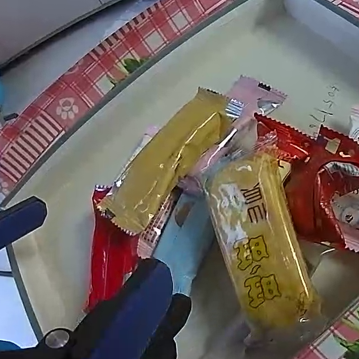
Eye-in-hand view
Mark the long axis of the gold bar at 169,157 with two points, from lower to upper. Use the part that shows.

114,224 and 227,93

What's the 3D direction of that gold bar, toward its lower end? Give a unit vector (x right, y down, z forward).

x=-0.63, y=0.75, z=-0.20

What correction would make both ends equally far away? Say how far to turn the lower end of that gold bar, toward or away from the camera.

turn it 14° away from the camera

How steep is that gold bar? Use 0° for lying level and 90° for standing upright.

8°

